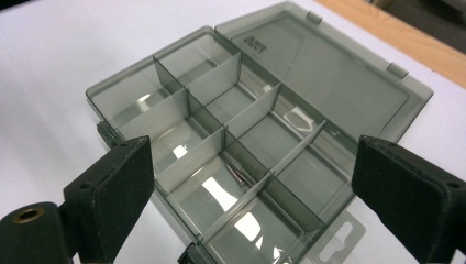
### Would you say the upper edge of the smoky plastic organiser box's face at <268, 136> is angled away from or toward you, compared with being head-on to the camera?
Away from me

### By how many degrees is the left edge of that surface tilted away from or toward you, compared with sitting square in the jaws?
2° toward me

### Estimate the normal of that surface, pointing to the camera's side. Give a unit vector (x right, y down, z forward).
[0.04, -0.48, -0.87]

